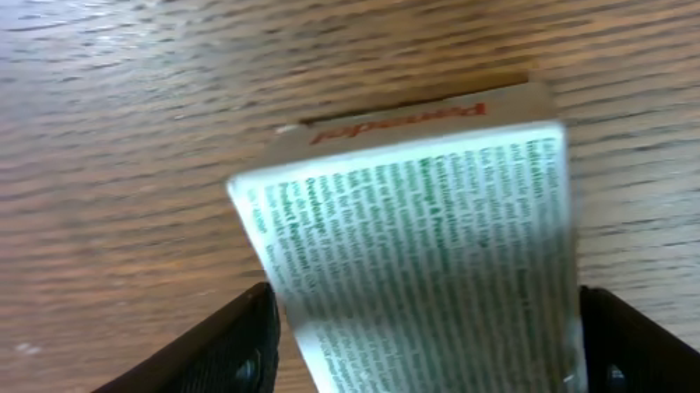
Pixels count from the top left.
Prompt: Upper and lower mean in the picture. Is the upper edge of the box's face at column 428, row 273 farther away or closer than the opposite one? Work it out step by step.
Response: Normal (right, down, forward): x=-0.21, y=0.46, z=-0.86
Result: Closer

